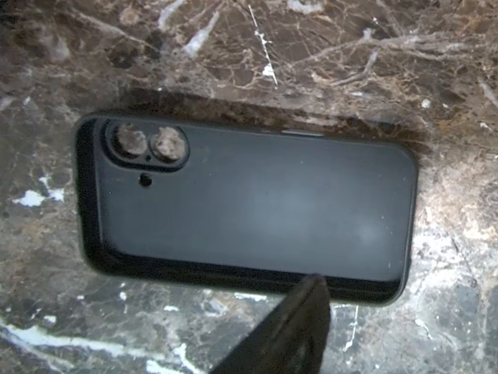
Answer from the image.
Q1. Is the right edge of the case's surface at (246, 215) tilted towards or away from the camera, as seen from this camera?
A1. towards the camera

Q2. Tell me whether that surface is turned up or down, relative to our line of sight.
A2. down

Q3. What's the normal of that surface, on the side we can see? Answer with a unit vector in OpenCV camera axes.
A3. (-0.51, 0.32, -0.80)

